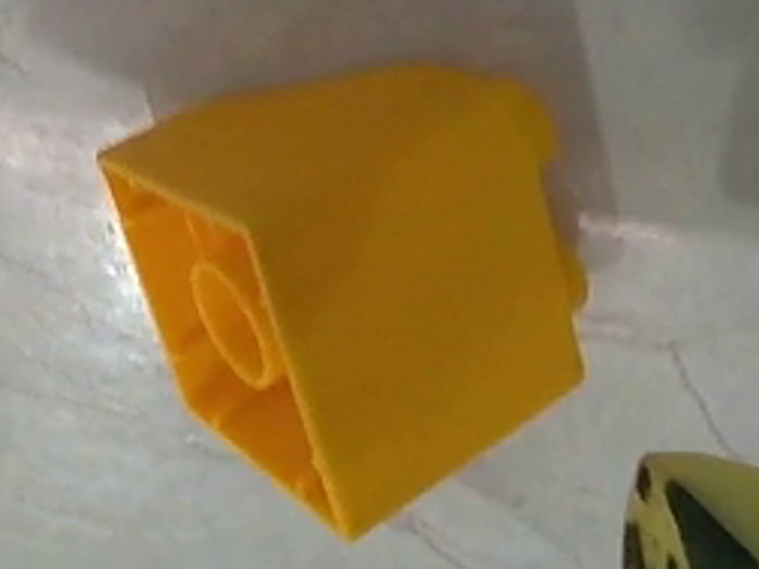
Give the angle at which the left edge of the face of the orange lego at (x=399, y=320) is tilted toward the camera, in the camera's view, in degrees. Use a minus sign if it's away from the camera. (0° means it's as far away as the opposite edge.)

38

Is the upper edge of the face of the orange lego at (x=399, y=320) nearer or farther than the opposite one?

Nearer

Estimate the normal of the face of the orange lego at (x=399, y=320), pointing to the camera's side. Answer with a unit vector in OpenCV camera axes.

(0.59, 0.23, -0.78)

